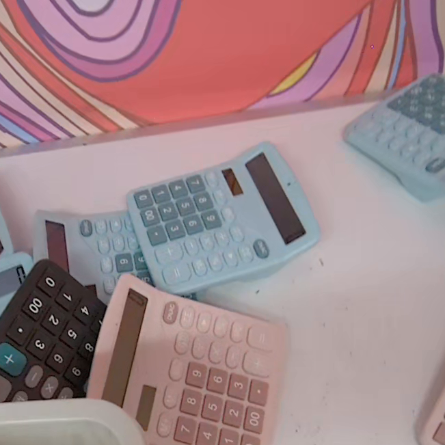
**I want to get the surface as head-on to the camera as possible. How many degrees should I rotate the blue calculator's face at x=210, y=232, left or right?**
Turn it 5° left

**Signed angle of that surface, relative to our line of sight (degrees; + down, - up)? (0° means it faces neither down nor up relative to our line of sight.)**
-43

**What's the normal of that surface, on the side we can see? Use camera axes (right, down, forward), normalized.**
x=0.08, y=-0.69, z=-0.72

